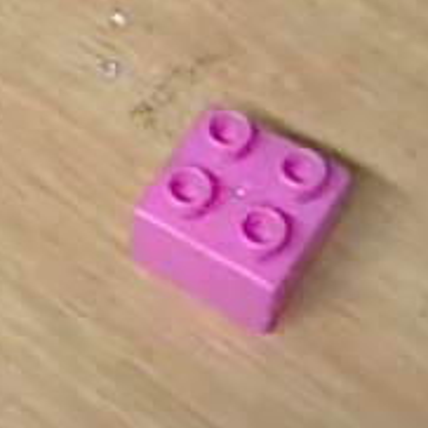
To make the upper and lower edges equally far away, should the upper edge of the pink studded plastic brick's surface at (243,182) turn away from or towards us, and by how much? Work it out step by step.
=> Normal (right, down, forward): (0.07, -0.48, -0.87)
Result: turn it 30° towards us
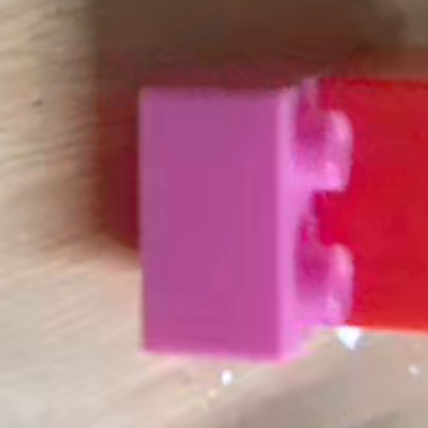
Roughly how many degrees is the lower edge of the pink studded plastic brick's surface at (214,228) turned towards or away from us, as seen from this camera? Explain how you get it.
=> Normal (right, down, forward): (-0.39, 0.28, -0.88)
Result: 18° away from us
